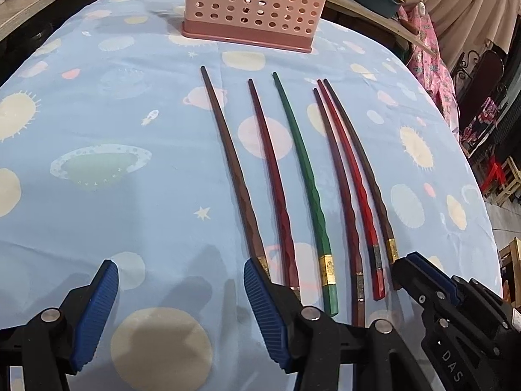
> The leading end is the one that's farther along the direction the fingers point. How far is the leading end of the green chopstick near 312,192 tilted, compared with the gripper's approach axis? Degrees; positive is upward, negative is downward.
43
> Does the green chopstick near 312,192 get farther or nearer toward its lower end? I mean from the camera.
Nearer.
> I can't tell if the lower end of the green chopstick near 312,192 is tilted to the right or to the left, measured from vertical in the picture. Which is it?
Right.
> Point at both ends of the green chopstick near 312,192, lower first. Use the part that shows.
331,316 and 273,72
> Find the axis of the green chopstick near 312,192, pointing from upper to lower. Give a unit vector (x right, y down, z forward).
[0.11, 0.86, -0.51]
